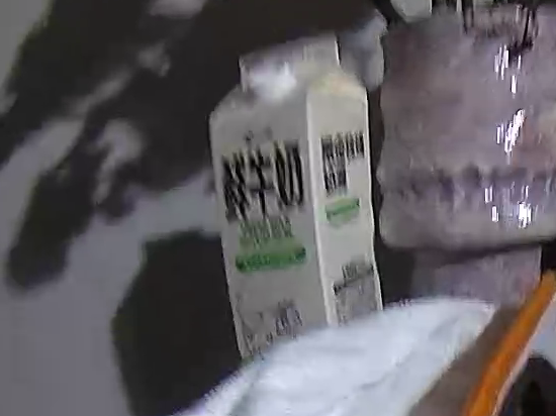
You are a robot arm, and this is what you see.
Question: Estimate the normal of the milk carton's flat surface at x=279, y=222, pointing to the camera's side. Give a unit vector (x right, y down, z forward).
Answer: [-0.52, 0.13, -0.84]

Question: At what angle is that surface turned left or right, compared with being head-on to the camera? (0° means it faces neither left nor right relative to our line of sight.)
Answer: 31° left

